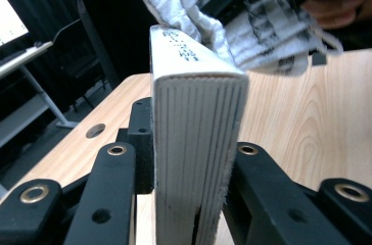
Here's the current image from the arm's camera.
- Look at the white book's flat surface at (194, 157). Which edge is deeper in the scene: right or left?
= the right edge
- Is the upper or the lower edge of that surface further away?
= the lower edge
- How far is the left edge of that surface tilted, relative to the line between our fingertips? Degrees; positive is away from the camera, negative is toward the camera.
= 1
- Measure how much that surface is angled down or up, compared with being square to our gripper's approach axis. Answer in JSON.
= {"direction": "down", "degrees": 9}
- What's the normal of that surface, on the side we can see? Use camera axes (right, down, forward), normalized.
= x=0.11, y=0.45, z=-0.89
